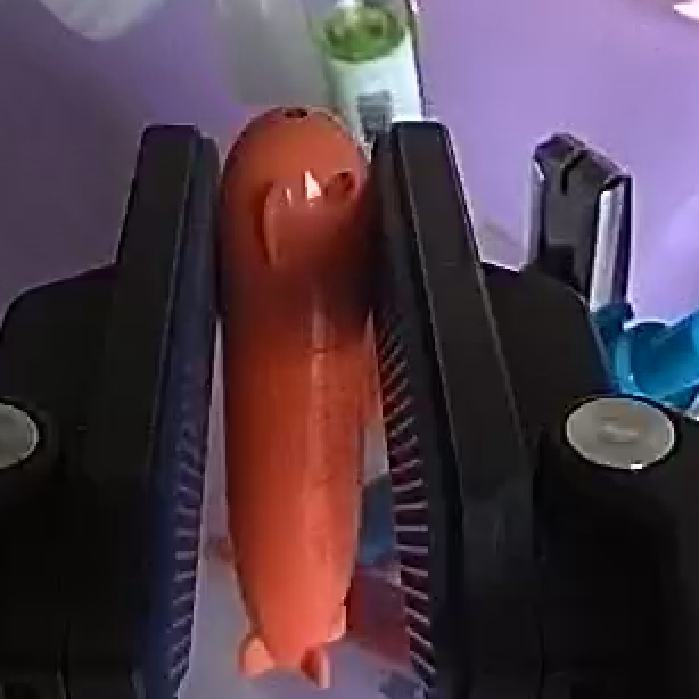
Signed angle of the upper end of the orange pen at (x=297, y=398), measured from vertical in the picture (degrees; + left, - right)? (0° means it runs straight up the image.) -1
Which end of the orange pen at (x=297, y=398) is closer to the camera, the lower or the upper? upper
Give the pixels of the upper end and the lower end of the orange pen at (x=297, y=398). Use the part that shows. (x=300, y=110) and (x=293, y=684)
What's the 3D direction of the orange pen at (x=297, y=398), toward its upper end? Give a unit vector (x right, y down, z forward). x=0.02, y=-0.78, z=-0.63
